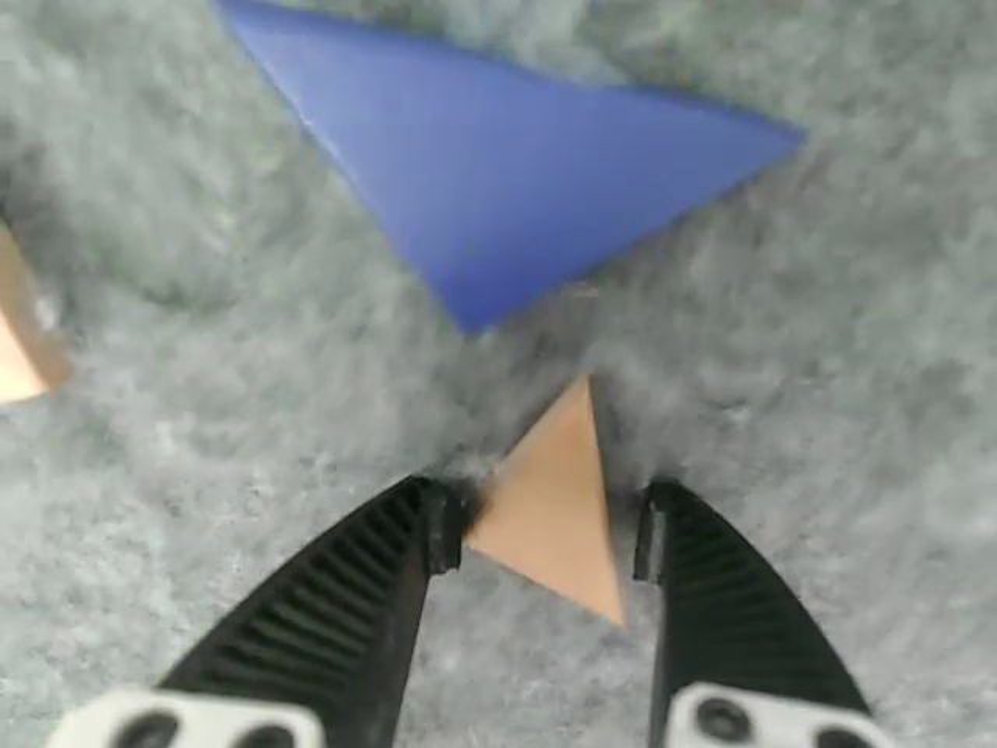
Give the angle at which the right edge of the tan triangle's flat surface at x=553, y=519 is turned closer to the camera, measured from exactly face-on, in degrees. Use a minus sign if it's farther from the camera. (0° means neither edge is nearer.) 8
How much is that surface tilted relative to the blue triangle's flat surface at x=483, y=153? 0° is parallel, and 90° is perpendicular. 6°
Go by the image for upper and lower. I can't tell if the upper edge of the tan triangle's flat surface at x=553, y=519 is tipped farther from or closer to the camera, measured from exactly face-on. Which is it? closer to the camera
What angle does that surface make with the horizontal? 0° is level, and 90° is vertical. 4°
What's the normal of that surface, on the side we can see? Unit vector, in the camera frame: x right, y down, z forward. x=-0.16, y=0.50, z=-0.85
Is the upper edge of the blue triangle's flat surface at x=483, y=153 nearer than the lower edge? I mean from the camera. yes
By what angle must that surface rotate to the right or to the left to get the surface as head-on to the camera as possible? turn it 6° to the right
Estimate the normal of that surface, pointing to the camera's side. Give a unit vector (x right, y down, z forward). x=-0.07, y=0.47, z=-0.88
